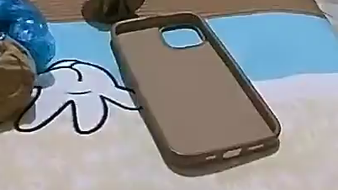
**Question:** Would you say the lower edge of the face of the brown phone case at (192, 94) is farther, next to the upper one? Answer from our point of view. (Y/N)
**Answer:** N

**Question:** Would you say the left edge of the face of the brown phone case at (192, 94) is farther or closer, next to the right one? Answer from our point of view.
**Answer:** closer

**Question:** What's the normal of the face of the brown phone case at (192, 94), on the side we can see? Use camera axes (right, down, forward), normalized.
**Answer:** (0.07, -0.76, -0.65)

